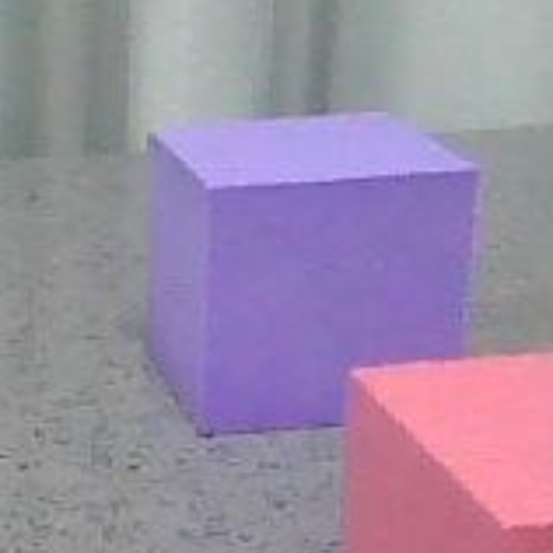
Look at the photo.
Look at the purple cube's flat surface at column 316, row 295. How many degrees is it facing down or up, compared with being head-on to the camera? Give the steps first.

Normal (right, down, forward): (0.27, 0.31, -0.91)
Result: down by 20 deg

